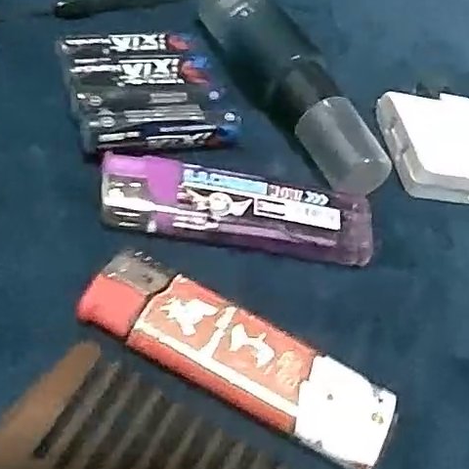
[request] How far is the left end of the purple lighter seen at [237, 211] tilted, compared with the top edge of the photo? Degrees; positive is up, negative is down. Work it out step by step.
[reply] Ends: left [97, 184]; right [375, 243]
Result: 12
